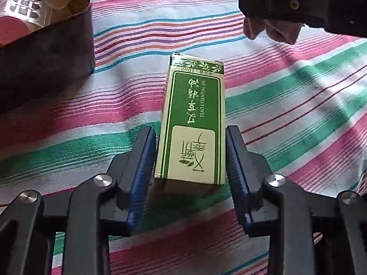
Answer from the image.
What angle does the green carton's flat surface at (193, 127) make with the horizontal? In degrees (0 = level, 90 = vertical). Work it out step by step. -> Normal (right, down, forward): x=0.16, y=-0.38, z=-0.91
Up: x=0.17, y=-0.35, z=-0.92
Result: 2 deg
